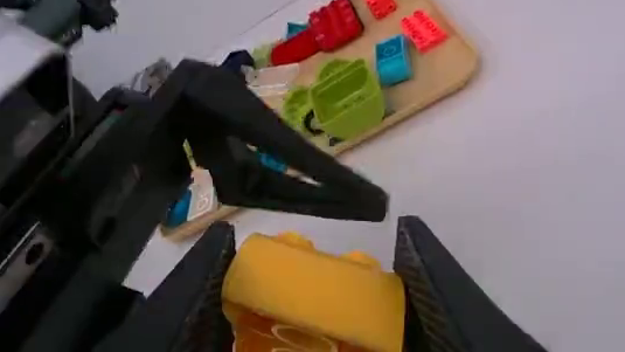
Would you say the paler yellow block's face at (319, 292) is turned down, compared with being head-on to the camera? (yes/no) no
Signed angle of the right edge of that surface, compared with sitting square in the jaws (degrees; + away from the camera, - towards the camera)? 5
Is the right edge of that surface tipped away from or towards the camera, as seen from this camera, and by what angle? 5 deg away from the camera
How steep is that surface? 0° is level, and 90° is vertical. 35 deg
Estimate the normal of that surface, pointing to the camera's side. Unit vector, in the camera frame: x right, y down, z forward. (0.07, -0.56, -0.83)
